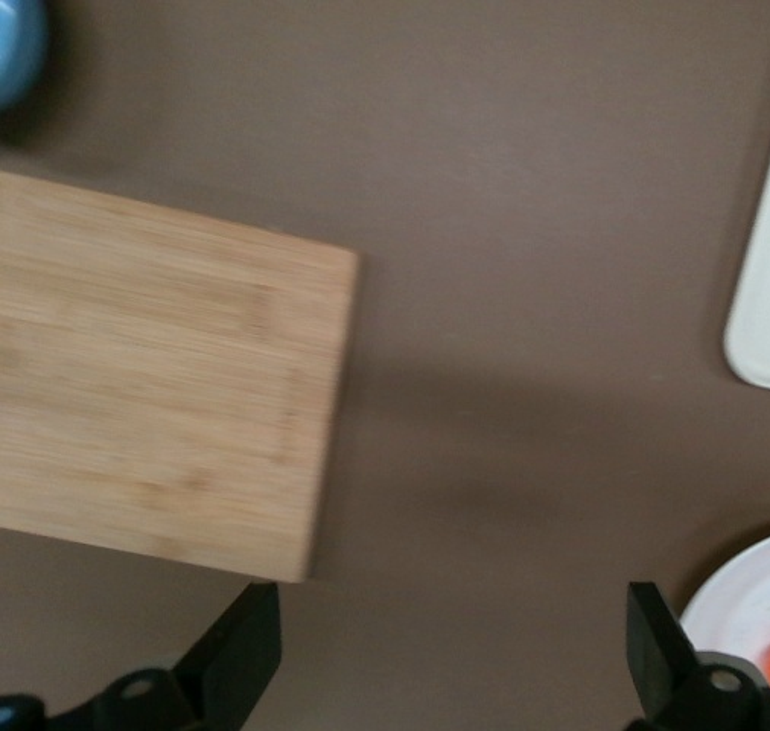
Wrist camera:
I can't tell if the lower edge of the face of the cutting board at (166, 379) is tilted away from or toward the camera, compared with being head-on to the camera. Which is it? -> away from the camera
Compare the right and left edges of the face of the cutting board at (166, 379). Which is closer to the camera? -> the right edge
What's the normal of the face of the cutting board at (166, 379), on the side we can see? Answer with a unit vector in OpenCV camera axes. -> x=-0.15, y=0.17, z=-0.97
